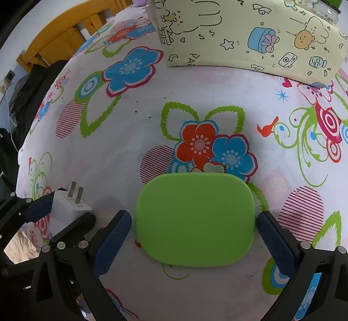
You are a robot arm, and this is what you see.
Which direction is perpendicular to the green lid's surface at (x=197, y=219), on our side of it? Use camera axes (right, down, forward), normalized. (-0.17, -0.23, -0.96)
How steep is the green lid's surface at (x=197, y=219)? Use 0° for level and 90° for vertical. 1 degree.
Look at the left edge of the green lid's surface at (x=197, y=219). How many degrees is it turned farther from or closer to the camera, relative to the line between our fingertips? Farther from the camera by 3 degrees.
